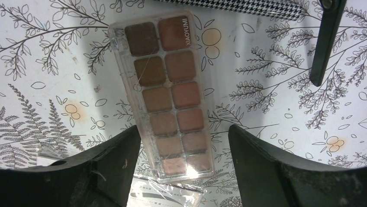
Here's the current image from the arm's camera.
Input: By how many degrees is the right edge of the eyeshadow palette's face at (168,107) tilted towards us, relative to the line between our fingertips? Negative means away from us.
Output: -3
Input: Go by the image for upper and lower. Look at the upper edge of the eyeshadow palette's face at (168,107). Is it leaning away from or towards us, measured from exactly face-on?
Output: Towards
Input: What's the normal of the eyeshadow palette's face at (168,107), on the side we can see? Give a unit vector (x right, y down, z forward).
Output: [0.03, 0.41, -0.91]
